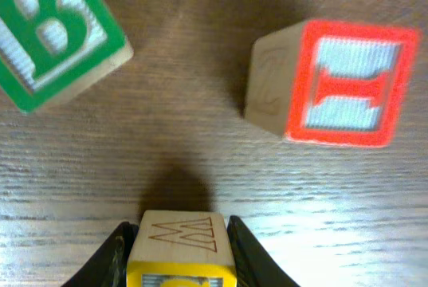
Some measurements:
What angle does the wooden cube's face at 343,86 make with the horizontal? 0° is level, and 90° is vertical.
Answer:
2 deg
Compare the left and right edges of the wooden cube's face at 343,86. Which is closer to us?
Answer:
left
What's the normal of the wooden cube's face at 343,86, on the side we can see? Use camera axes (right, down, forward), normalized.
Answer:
[0.19, 0.24, -0.95]
